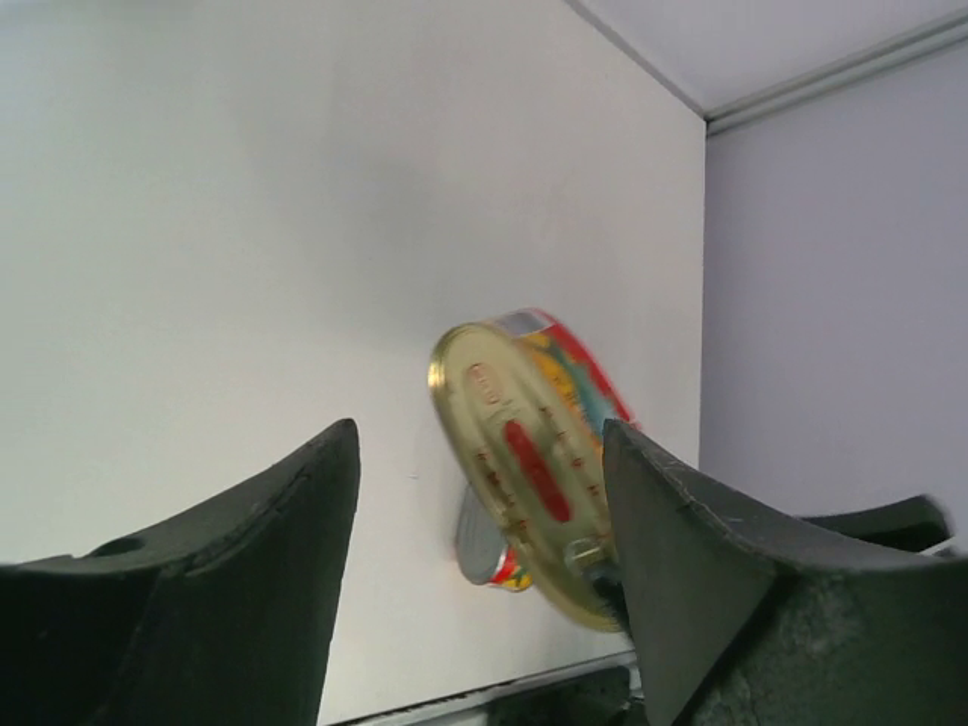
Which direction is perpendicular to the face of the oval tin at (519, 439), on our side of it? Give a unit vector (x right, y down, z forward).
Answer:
(-0.60, 0.21, -0.77)
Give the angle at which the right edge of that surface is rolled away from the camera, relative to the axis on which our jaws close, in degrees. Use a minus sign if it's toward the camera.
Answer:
-36
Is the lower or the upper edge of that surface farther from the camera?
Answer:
The lower edge.
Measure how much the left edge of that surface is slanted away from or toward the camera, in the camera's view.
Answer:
Away from the camera by 36°.
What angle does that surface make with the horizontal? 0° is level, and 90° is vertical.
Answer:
80°.
